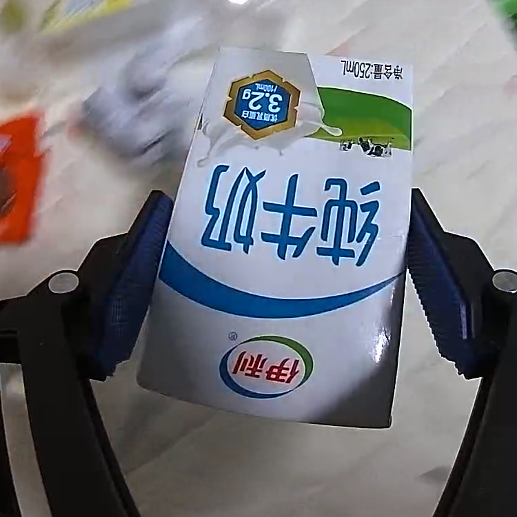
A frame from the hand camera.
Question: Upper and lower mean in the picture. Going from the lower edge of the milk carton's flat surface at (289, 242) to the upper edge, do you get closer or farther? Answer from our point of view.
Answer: farther

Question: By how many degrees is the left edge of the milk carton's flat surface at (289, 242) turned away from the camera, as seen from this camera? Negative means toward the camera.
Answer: 0

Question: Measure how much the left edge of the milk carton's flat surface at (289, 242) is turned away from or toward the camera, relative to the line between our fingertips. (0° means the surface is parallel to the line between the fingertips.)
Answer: 1° away

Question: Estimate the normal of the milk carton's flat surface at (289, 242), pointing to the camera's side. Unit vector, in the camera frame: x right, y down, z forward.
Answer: [-0.07, -0.15, -0.99]

